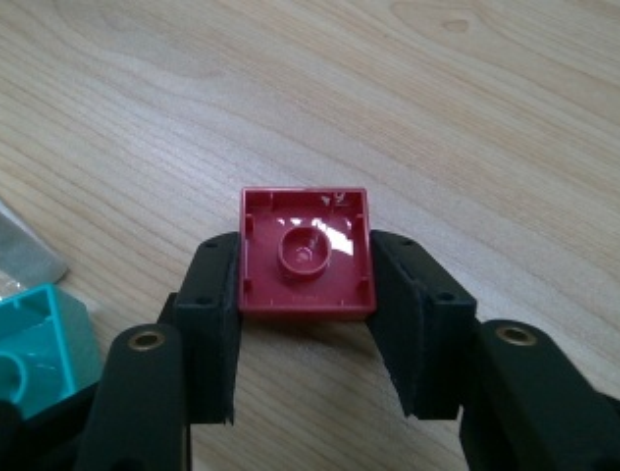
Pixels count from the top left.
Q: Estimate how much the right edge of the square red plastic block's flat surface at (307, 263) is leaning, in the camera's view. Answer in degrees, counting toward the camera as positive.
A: -4
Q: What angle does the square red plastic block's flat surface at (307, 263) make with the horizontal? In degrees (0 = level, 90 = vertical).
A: 2 deg
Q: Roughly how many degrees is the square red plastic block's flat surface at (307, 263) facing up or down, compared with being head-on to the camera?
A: 18 deg up
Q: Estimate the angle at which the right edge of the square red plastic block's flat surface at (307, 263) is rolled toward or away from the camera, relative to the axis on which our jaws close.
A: 2 deg toward the camera
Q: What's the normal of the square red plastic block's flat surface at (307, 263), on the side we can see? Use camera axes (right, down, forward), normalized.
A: (0.07, -0.37, -0.93)
